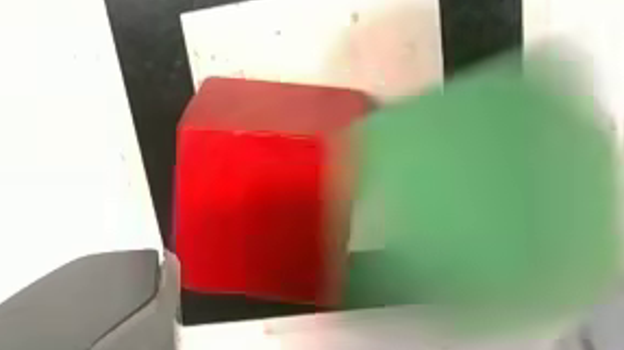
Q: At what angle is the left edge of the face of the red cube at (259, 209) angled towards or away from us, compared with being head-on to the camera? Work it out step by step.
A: Normal (right, down, forward): (-0.07, 0.32, -0.94)
Result: Away by 8°.
